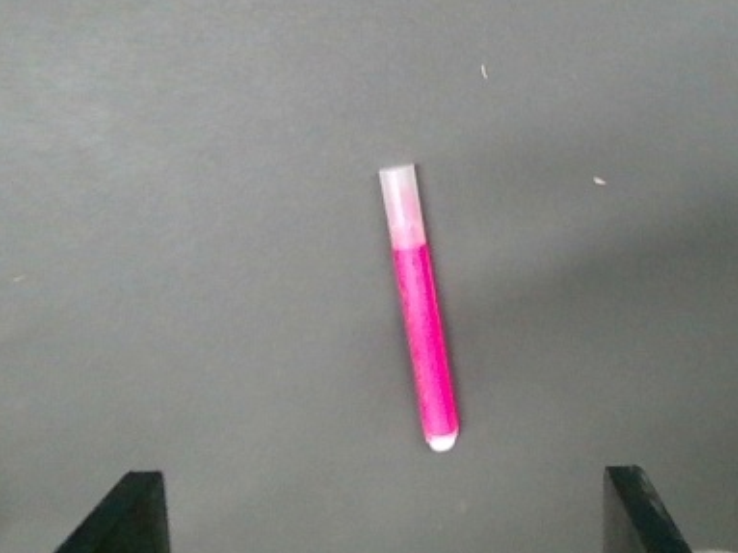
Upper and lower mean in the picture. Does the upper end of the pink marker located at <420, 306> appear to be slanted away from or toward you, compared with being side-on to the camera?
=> Toward.
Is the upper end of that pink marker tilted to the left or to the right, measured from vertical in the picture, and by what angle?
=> 10 degrees left.
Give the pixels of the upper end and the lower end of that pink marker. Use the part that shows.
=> <396, 166> and <446, 450>
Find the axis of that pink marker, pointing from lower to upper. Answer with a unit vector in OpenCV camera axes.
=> x=-0.18, y=-0.96, z=-0.23
